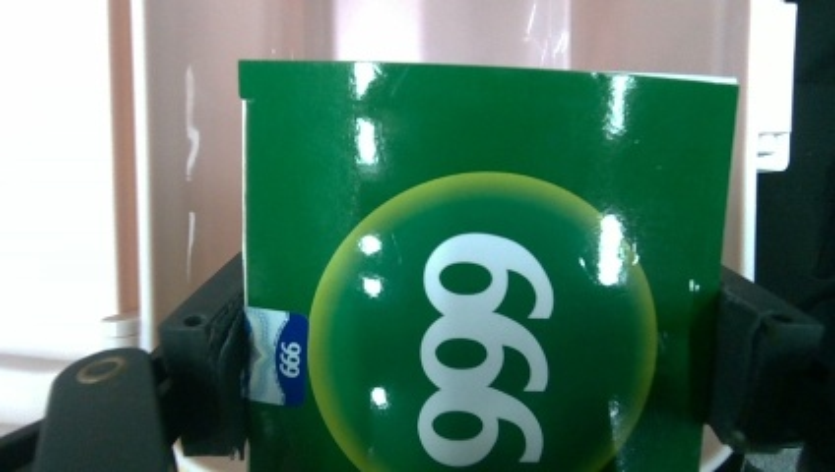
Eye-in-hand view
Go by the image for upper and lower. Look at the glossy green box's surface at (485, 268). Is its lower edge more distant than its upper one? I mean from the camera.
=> yes
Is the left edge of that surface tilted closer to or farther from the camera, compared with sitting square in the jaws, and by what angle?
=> 1 degree farther
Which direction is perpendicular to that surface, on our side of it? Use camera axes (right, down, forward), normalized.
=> (-0.02, 0.12, -0.99)
